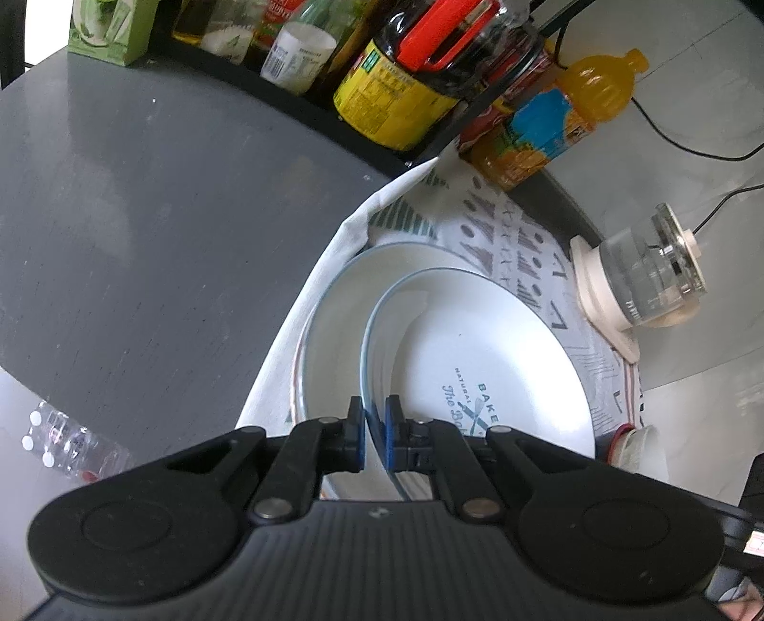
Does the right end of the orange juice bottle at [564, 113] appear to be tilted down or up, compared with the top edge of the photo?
Up
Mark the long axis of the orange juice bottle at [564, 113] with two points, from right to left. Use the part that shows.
[642, 54] and [484, 176]
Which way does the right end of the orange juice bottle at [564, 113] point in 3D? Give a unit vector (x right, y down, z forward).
x=0.58, y=-0.41, z=-0.71
